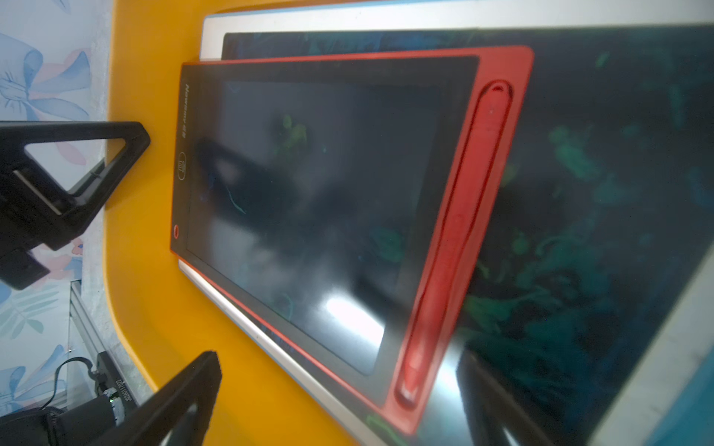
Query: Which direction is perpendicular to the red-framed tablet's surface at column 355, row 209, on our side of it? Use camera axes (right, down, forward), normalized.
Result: x=-0.51, y=0.07, z=-0.86
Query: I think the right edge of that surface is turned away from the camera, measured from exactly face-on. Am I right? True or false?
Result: false
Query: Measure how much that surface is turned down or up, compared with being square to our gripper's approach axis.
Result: up by 21 degrees
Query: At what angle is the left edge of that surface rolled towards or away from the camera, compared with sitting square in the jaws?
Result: away by 34 degrees
